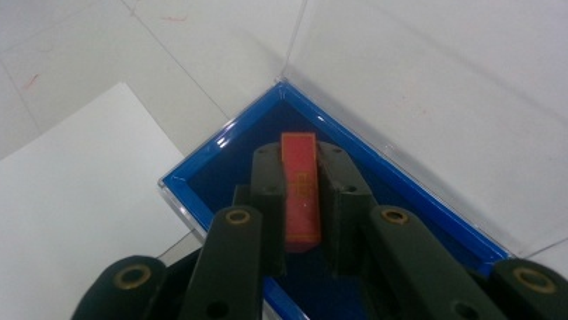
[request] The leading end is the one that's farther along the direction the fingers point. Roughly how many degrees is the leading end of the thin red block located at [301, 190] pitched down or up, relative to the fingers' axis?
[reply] 48 degrees up.
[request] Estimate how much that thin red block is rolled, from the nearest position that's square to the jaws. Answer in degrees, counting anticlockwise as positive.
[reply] 0
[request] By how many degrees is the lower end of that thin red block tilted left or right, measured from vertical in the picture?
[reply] 2 degrees right.
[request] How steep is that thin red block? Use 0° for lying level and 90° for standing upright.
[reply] 1 degree.
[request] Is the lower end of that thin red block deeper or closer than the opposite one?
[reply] Closer.
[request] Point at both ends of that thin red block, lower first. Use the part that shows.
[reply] [303, 251] and [298, 131]
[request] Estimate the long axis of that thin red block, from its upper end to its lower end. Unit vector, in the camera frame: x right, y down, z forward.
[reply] [0.02, 0.92, -0.38]
